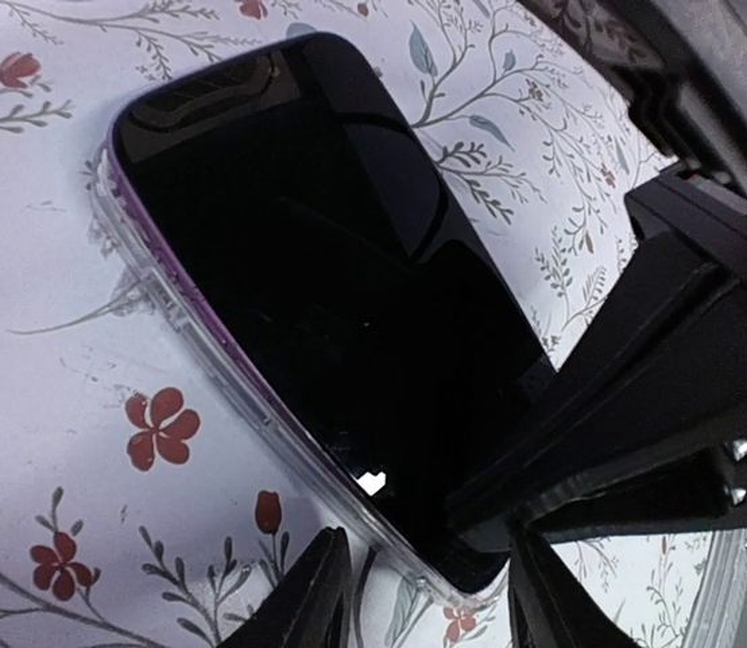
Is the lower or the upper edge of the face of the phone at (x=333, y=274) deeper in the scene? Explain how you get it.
Normal (right, down, forward): (0.52, -0.15, -0.84)
Result: Upper.
